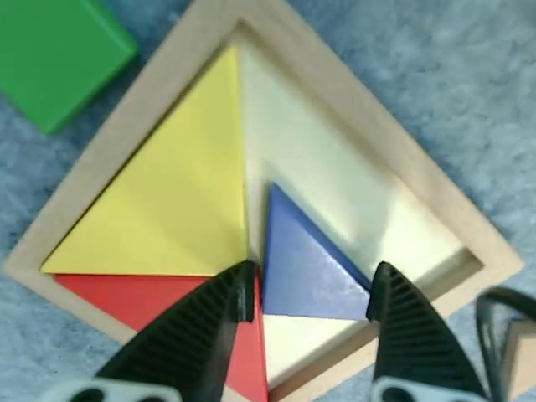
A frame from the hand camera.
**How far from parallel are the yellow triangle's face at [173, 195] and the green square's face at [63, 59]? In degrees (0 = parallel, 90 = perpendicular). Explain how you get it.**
Normal (right, down, forward): x=-0.04, y=0.43, z=-0.90
Other normal: x=-0.01, y=0.43, z=-0.90
Result: 1°

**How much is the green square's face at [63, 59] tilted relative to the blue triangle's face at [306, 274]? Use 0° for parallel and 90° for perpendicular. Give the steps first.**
Normal (right, down, forward): x=-0.01, y=0.43, z=-0.90
Other normal: x=-0.05, y=0.41, z=-0.91
Result: 3°

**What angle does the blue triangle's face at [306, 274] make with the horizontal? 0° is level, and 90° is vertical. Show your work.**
Normal (right, down, forward): x=-0.05, y=0.41, z=-0.91
Up: x=0.03, y=0.45, z=-0.89
Result: 5°

